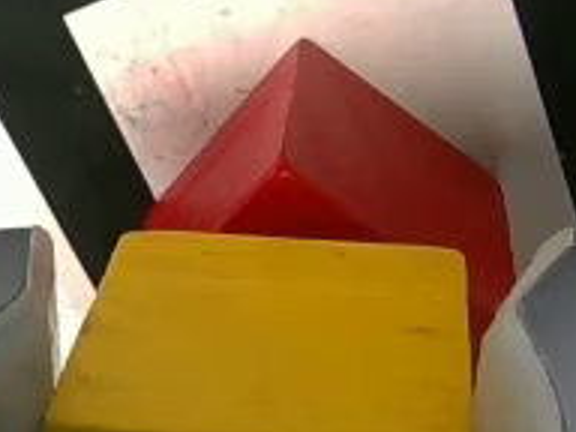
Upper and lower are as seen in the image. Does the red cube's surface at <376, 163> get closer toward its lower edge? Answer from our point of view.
Yes
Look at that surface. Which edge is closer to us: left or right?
Left
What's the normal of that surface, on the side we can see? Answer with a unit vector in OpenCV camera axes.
x=0.61, y=-0.65, z=-0.46
